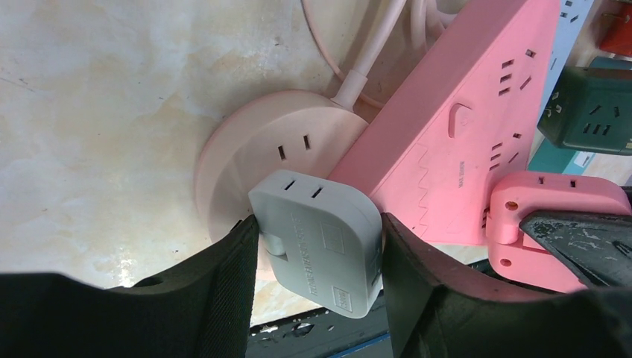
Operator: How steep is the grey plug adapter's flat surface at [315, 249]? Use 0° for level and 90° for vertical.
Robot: 57°.
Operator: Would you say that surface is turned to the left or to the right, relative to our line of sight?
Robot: Left.
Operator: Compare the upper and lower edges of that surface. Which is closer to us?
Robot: Upper.
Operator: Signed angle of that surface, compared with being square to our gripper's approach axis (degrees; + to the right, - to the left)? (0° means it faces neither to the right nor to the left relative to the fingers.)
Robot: -28
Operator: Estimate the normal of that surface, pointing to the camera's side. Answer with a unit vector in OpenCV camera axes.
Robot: (-0.48, 0.52, -0.71)
